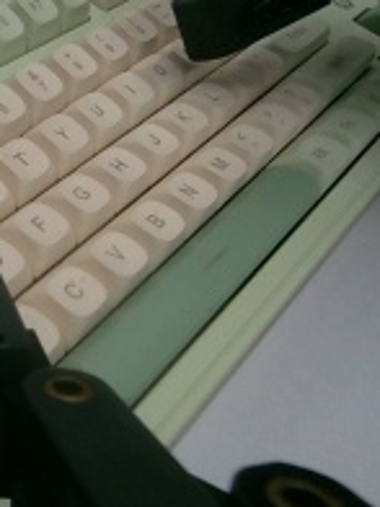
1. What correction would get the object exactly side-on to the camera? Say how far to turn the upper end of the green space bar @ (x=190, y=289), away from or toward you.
Turn it toward me by 49 degrees
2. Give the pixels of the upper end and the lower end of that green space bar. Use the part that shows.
(x=306, y=170) and (x=89, y=392)
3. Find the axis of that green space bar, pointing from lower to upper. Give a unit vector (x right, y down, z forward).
(0.45, -0.49, 0.75)
